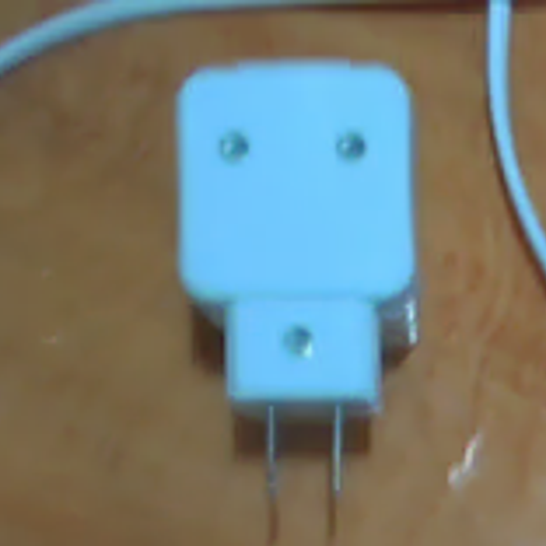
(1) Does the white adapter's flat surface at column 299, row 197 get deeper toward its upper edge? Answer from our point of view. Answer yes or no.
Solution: Yes.
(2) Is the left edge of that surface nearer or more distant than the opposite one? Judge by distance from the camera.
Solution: More distant.
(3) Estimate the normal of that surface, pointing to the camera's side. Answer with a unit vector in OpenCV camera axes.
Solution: (-0.16, -0.31, -0.94)
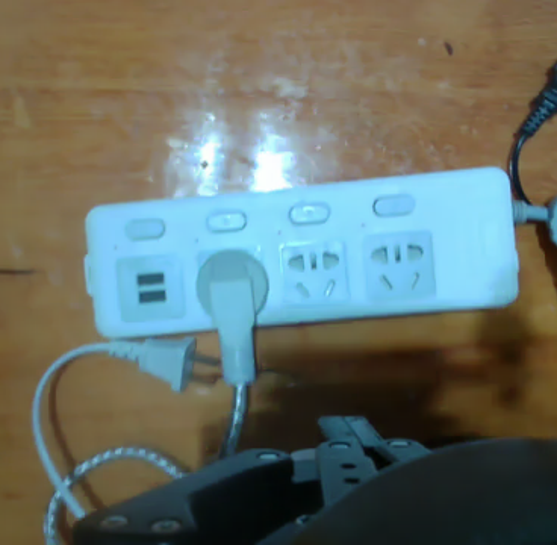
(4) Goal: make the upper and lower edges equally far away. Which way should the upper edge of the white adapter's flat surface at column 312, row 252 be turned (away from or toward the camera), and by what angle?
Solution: Turn it 2° away from the camera.
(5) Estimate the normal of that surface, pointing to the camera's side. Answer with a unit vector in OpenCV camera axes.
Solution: (0.02, 0.07, -1.00)
